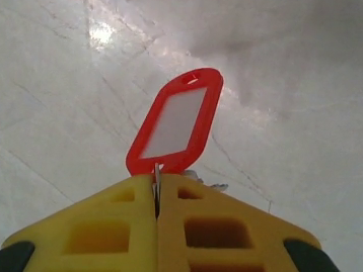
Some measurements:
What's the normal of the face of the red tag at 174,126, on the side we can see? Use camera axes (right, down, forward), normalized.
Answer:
x=-0.38, y=-0.75, z=-0.54
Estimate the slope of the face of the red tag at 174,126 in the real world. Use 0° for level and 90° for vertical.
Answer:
82 degrees
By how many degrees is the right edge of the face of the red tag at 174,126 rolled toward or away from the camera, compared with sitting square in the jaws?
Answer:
23 degrees toward the camera
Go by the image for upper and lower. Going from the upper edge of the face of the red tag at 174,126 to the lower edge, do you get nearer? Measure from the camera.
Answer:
yep
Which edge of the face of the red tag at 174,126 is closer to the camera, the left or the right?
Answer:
the right edge
